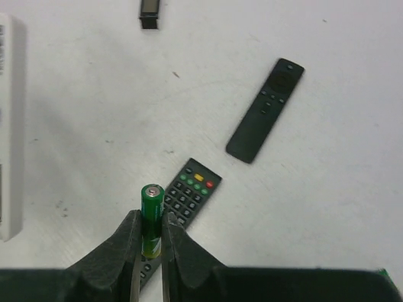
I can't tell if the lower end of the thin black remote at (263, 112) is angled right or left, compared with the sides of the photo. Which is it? Left
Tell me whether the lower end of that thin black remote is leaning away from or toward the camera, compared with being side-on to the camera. Toward
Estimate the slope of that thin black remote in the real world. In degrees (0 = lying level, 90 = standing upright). 1°
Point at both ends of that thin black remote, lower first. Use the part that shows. (236, 157) and (293, 62)
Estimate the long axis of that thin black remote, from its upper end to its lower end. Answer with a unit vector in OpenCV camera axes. [-0.50, 0.80, -0.33]
